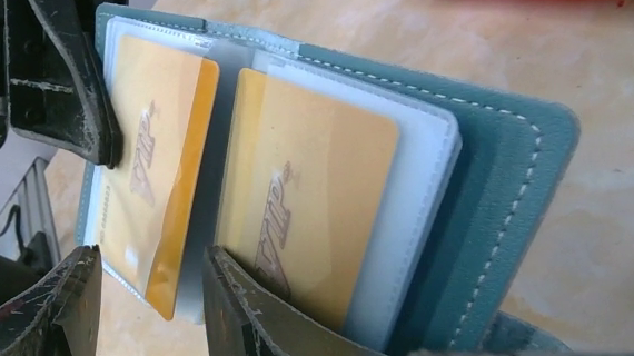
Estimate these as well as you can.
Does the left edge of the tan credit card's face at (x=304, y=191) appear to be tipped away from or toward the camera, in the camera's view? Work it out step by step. Normal (right, down, forward): (-0.60, 0.06, -0.80)
Result: Away
